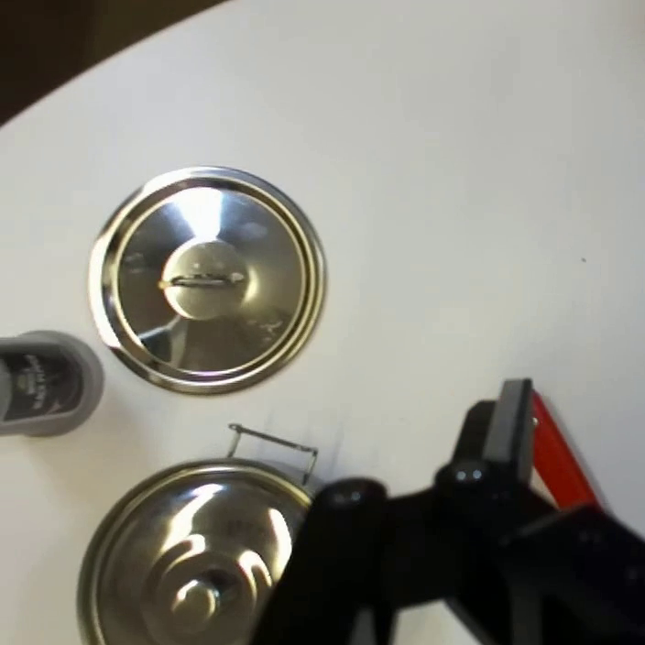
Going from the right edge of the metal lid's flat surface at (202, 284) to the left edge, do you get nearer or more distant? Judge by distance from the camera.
more distant
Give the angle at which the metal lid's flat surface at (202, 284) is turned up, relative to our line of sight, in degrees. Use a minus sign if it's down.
7
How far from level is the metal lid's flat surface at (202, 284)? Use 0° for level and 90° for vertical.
1°
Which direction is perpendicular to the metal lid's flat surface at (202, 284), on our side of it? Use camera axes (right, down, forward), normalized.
[-0.32, -0.06, -0.94]
